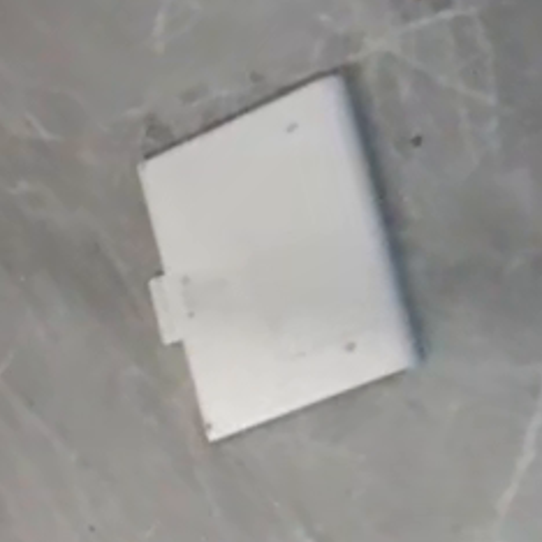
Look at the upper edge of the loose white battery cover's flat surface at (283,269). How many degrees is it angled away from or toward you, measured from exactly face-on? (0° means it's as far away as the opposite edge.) 10° away.
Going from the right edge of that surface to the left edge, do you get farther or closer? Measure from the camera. Farther.
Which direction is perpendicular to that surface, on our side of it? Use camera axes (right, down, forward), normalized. (-0.21, -0.17, -0.96)
